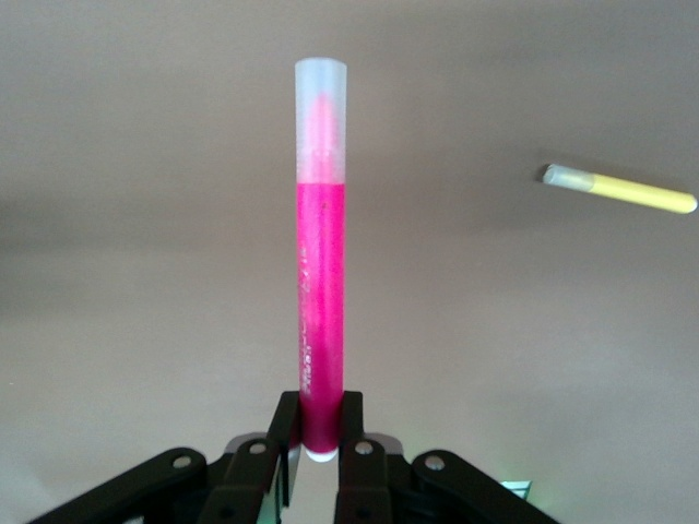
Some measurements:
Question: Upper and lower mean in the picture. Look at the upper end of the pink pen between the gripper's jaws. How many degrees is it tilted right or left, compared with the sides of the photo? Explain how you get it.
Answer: Ends: upper [319, 58]; lower [321, 461]
Result: 0°

